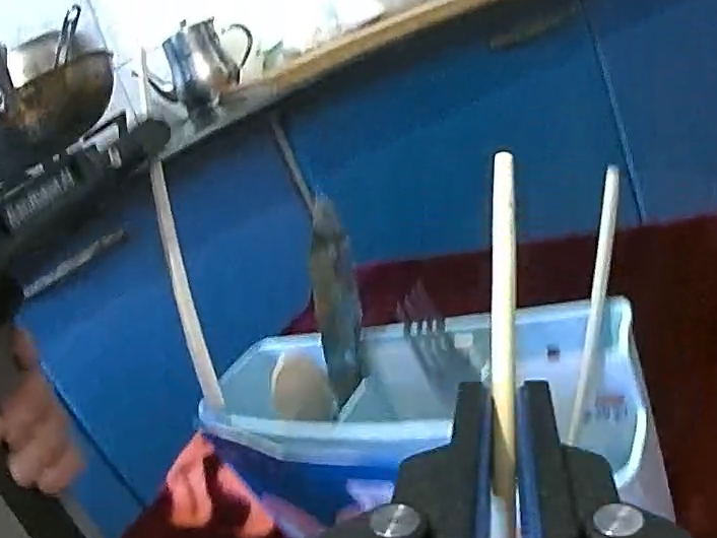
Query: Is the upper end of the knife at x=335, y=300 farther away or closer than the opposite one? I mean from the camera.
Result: closer
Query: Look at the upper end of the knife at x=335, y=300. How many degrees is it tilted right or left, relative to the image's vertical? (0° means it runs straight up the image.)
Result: 8 deg left
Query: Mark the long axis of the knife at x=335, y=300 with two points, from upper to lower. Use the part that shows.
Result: x=322, y=197 and x=351, y=401
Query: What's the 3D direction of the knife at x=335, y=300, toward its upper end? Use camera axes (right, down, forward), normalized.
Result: x=-0.11, y=-0.93, z=-0.35
